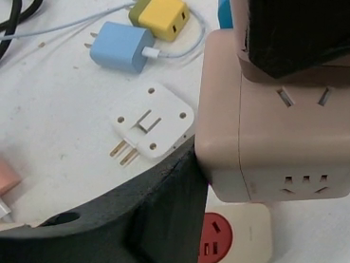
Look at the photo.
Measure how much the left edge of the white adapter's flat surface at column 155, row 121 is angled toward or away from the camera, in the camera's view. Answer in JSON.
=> {"direction": "away", "degrees": 18}
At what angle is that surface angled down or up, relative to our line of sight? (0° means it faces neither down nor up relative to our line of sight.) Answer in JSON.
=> {"direction": "up", "degrees": 22}
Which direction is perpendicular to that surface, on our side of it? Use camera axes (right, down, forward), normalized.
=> x=-0.26, y=-0.32, z=-0.91
